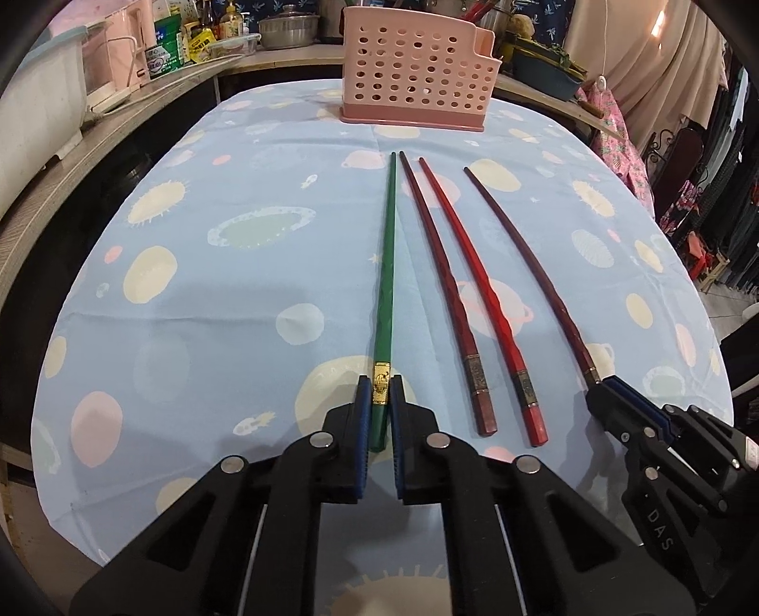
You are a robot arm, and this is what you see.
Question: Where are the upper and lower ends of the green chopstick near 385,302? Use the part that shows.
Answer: 393,152 and 376,452

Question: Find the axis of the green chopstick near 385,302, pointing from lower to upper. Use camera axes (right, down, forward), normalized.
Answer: x=0.06, y=-0.84, z=0.54

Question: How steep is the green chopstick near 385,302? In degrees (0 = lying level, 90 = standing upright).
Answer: 0 deg

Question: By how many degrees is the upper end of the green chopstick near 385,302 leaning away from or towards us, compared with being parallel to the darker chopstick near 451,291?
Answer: away from us by 2 deg

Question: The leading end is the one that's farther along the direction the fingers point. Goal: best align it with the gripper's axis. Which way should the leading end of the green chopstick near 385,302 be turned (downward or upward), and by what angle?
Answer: turn it downward by 42 deg

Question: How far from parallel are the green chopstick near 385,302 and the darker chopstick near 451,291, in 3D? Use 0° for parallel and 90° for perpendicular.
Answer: 10 deg

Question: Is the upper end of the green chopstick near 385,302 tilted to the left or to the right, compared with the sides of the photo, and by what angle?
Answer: to the right by 3 deg

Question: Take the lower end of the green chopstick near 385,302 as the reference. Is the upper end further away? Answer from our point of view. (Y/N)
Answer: Y

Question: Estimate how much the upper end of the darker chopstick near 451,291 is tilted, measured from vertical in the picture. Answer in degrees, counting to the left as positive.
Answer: 17

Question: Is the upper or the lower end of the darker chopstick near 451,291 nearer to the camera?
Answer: the lower end

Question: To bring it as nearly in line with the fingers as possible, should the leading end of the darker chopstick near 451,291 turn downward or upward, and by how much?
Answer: turn it downward by 42 deg

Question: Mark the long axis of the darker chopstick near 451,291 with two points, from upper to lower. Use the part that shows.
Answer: 400,151 and 489,436

